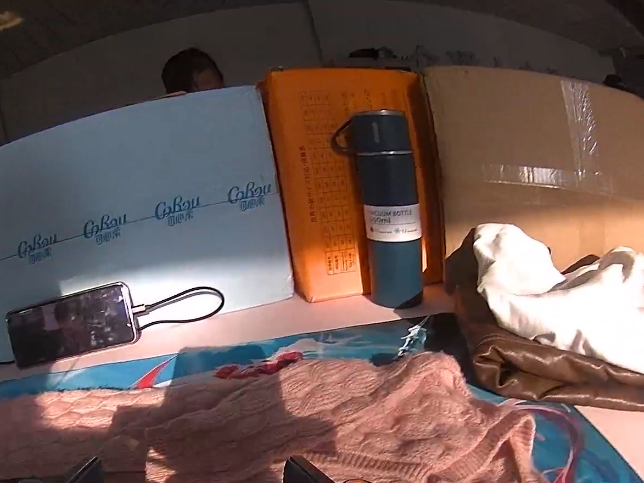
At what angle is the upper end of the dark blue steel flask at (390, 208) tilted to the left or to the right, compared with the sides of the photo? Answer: 8 degrees left
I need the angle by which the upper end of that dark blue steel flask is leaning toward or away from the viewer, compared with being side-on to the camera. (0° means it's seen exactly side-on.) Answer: 9 degrees toward
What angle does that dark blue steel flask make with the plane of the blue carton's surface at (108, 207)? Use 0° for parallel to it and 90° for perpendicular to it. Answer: 1 degree
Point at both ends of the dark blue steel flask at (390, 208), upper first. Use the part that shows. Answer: (372, 110) and (399, 307)
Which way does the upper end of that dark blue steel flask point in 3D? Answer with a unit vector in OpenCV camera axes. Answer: [-0.14, -0.97, -0.21]
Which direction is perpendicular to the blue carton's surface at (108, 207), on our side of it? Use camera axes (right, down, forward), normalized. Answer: [0.37, 0.14, -0.92]
